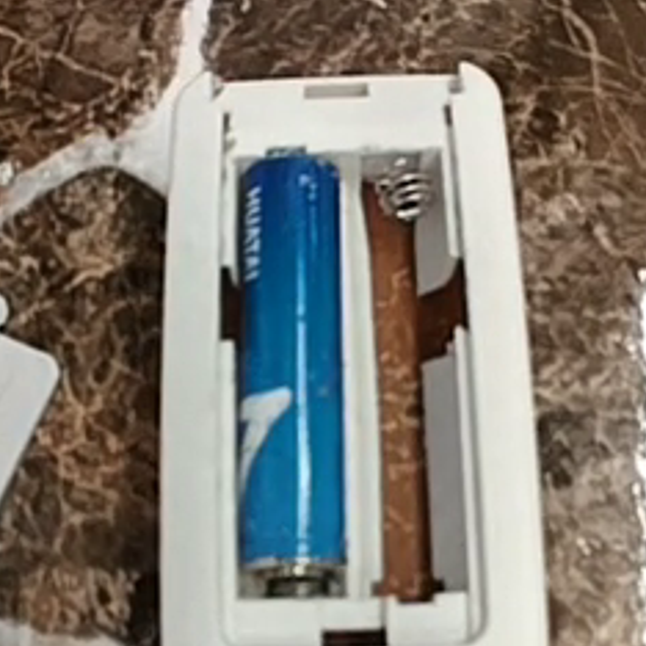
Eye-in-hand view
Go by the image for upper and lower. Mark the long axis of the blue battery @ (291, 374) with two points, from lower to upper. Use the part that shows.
(298, 593) and (286, 155)
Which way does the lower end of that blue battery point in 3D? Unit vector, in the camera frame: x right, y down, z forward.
x=0.03, y=0.95, z=-0.32
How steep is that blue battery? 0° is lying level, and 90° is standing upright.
2°.
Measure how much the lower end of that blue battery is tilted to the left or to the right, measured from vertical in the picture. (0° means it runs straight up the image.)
2° to the right.
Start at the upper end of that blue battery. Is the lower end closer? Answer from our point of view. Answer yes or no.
Yes.
